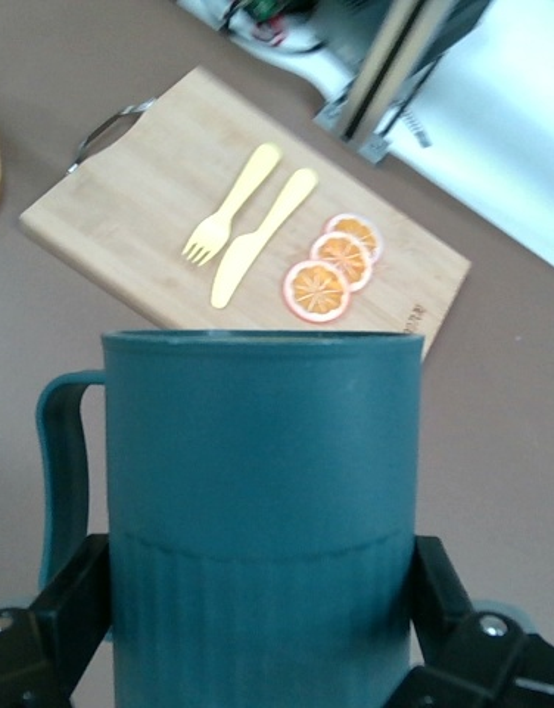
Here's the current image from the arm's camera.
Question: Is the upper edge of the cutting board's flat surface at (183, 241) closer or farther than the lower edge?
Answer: farther

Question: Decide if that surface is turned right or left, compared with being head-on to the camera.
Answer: right

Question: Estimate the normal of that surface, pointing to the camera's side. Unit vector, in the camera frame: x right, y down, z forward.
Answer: x=0.27, y=-0.42, z=-0.87

